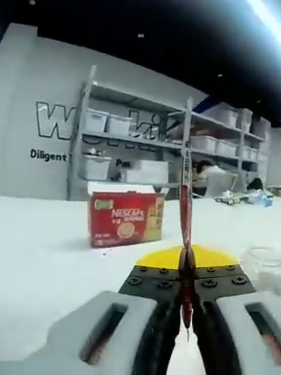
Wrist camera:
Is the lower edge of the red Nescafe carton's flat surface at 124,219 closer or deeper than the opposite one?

Deeper.

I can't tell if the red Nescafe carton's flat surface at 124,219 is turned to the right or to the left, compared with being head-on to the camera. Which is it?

To the right.

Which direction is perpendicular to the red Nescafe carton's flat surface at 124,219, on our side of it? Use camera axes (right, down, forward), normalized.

(0.45, 0.19, -0.87)

